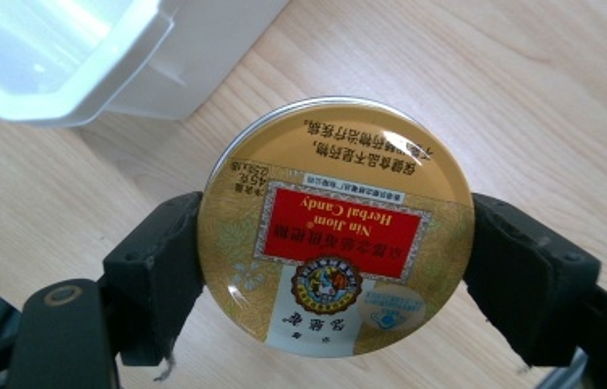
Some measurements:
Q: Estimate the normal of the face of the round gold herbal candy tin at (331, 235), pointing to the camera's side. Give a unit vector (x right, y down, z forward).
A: (0.02, 0.30, -0.95)
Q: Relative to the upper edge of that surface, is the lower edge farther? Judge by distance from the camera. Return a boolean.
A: True
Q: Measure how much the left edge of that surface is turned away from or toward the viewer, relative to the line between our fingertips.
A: Toward by 1°
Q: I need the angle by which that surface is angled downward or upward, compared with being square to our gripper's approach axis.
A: 0°
